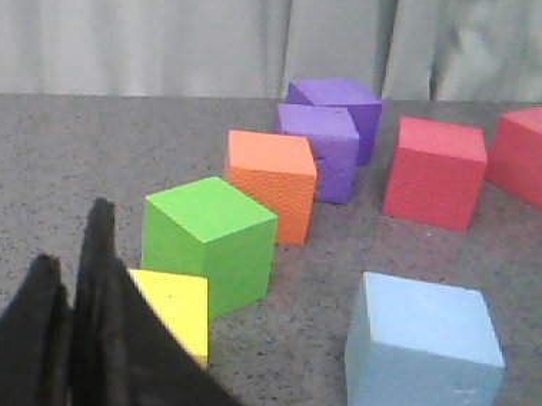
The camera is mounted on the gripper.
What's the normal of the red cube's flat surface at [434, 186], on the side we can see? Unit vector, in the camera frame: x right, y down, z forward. x=-0.17, y=0.48, z=-0.86
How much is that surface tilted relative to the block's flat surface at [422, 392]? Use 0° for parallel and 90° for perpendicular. 6 degrees
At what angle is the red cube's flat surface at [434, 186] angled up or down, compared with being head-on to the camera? 27 degrees down
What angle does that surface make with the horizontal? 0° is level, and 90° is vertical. 90 degrees
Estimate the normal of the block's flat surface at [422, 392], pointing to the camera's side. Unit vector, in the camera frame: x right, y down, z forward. x=-0.06, y=0.49, z=-0.87
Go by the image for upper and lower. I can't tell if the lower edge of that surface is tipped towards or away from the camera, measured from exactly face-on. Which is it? Away
